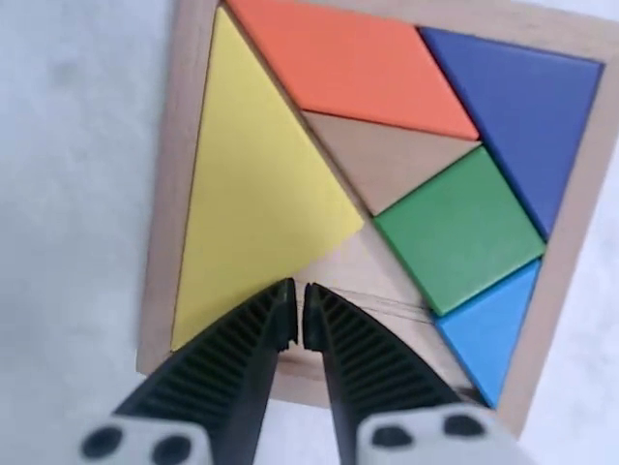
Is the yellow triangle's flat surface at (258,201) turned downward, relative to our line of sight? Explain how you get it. Normal (right, down, forward): (-0.04, 0.22, -0.97)
Result: Yes
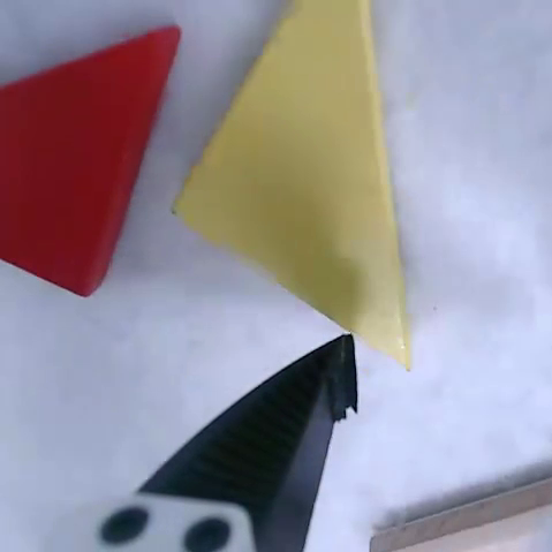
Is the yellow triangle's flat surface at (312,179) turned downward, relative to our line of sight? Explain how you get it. Normal (right, down, forward): (-0.23, 0.46, -0.85)
Result: Yes
